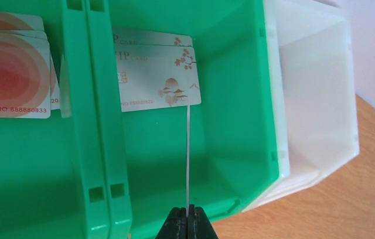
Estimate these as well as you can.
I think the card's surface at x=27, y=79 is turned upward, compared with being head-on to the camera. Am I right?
yes
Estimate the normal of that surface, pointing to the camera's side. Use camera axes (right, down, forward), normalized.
x=0.45, y=-0.08, z=-0.89
